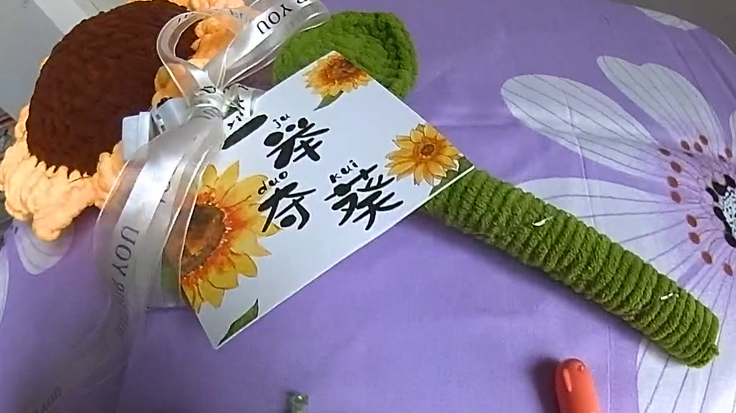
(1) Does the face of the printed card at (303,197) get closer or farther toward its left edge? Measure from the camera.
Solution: Farther
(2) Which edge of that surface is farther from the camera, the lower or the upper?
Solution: The upper edge
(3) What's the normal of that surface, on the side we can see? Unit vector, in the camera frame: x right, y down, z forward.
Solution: [-0.16, -0.47, -0.86]
